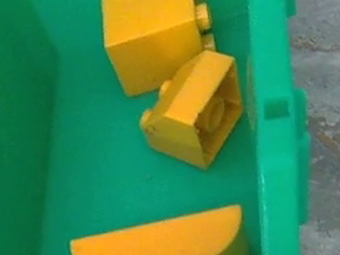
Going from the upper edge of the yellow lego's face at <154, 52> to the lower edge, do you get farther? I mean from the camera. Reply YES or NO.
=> YES
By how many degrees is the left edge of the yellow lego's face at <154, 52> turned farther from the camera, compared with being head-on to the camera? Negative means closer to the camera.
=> -2
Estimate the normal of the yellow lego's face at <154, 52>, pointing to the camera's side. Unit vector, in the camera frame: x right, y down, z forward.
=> x=0.04, y=0.78, z=-0.63
